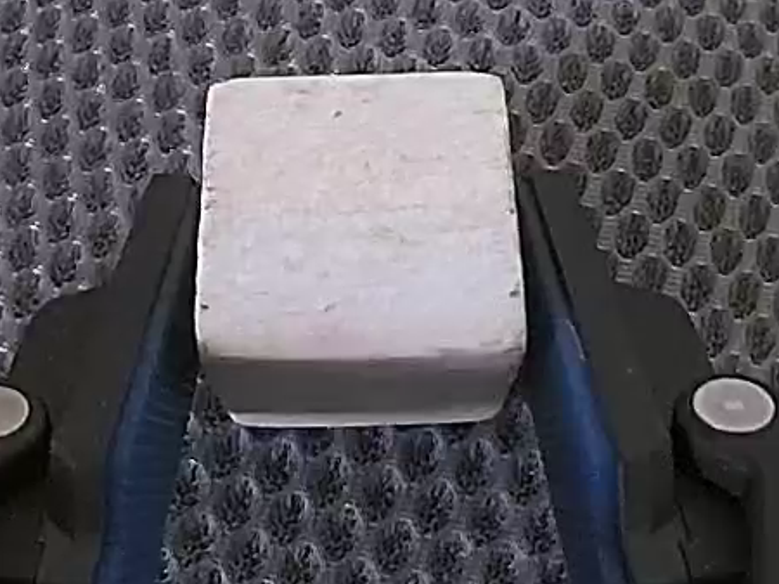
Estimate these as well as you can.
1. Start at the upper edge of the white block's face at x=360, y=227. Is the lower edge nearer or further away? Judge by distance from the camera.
Nearer
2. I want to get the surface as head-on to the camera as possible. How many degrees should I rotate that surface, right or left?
0°
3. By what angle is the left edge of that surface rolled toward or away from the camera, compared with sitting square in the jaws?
0°
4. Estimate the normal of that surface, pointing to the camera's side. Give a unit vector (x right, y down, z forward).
(0.02, -0.39, -0.92)
